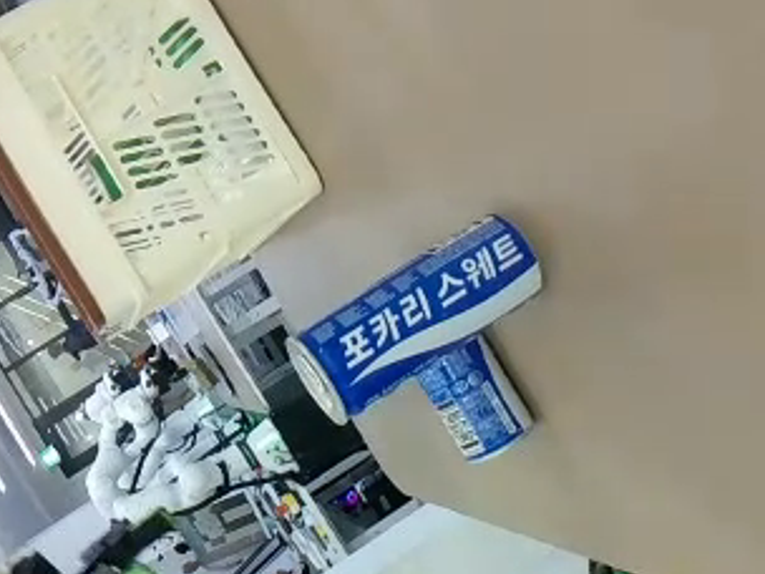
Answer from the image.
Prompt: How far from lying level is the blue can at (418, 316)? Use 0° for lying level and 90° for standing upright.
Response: 88°.

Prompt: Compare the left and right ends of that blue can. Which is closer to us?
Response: Left.

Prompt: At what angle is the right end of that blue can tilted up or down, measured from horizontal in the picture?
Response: 33° up.

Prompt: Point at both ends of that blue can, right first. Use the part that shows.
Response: (529, 244) and (307, 388)

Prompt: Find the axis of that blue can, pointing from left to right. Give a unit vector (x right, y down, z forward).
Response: [0.81, -0.52, 0.26]

